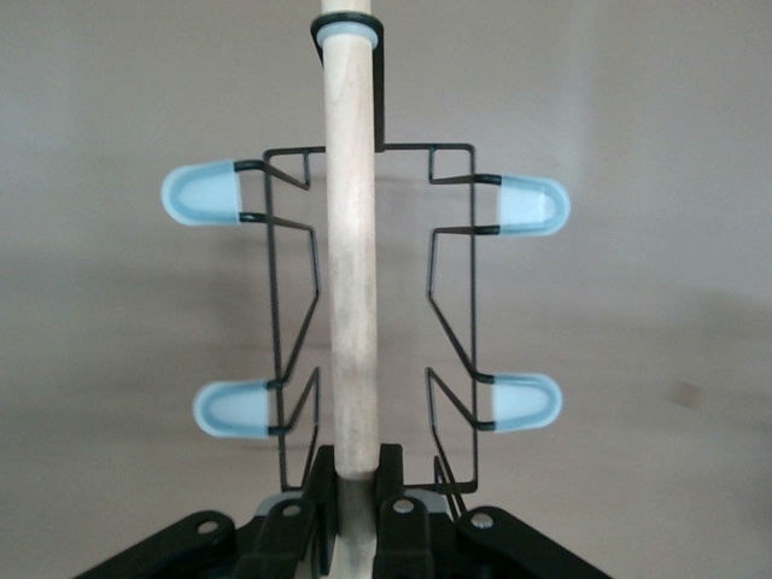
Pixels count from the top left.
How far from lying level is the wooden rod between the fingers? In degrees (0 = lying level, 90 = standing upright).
4°
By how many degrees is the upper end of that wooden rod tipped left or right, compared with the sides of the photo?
1° left
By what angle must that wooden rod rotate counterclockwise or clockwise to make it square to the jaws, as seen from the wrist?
0°
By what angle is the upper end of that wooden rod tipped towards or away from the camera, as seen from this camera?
8° towards the camera
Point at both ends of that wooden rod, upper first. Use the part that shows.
(347, 34) and (359, 578)
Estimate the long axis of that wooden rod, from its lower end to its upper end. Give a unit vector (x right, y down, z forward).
(-0.02, -1.00, -0.07)
